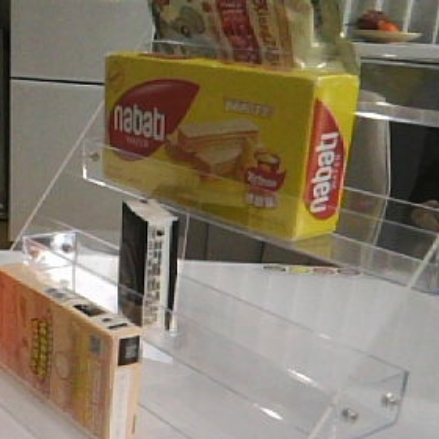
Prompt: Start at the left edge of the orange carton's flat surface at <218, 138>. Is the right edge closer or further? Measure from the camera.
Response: closer

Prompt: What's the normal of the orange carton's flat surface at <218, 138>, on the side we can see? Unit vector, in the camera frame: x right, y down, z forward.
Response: (-0.72, 0.13, -0.68)

